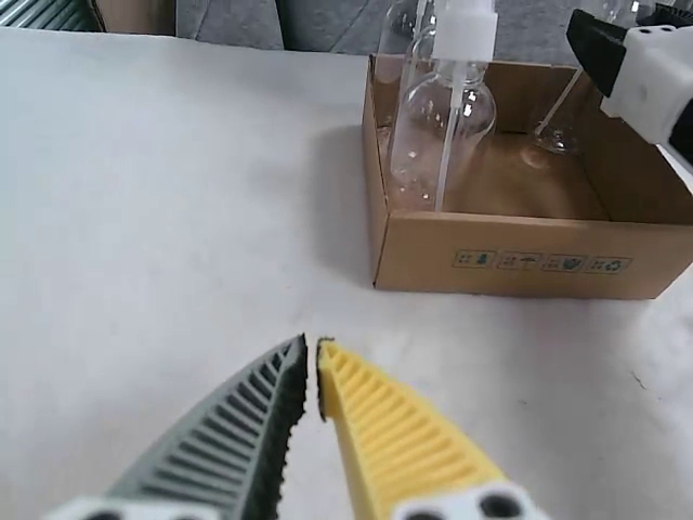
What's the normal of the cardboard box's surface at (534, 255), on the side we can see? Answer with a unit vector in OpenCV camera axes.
x=0.04, y=0.76, z=-0.64
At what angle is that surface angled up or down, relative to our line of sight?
52° down.
